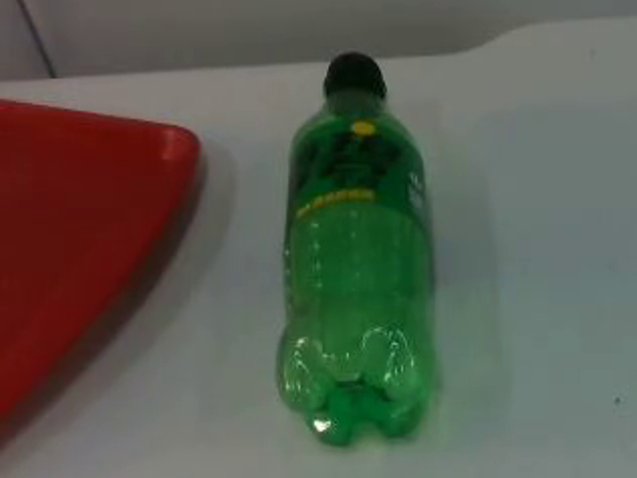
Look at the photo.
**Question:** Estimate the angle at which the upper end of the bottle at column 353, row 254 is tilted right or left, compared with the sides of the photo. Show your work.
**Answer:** Ends: upper column 346, row 52; lower column 359, row 444
Result: Left by 2 deg.

